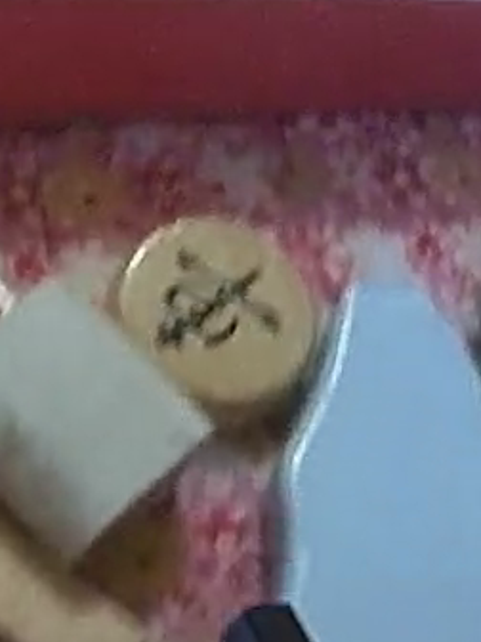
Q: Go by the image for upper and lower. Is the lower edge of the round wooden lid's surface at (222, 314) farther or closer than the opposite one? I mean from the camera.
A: closer
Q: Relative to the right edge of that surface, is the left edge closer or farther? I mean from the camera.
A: closer
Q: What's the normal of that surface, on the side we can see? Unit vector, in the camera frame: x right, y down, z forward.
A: (0.26, -0.47, -0.84)
